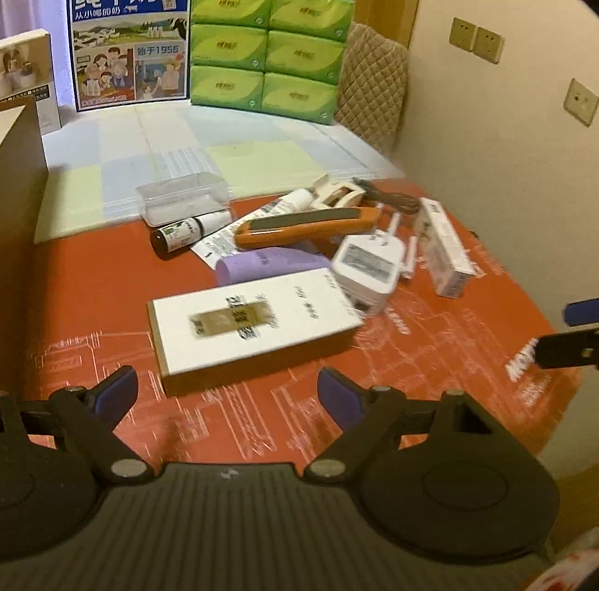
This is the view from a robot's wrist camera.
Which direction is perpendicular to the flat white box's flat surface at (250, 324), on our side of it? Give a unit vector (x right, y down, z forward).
x=0.23, y=-0.62, z=-0.75
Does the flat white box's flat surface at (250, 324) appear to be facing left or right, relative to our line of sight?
Right.
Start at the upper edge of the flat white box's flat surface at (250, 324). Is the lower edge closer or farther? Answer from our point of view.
Closer.
